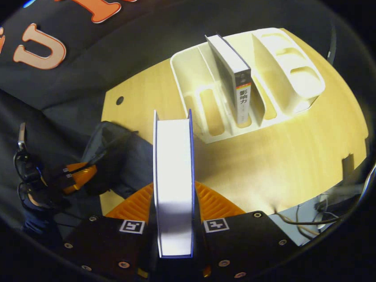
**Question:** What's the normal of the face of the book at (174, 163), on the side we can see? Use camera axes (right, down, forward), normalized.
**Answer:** x=0.05, y=-0.20, z=-0.98

